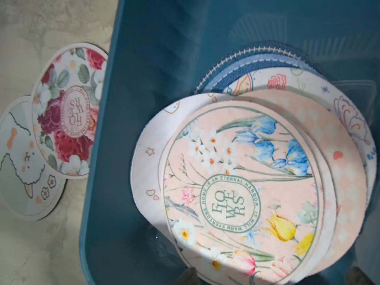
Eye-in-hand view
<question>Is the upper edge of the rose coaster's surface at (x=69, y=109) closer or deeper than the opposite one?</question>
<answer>Deeper.</answer>
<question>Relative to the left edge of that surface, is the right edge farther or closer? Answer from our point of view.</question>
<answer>Closer.</answer>
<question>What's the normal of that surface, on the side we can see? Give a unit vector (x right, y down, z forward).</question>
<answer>x=-0.59, y=-0.11, z=-0.80</answer>
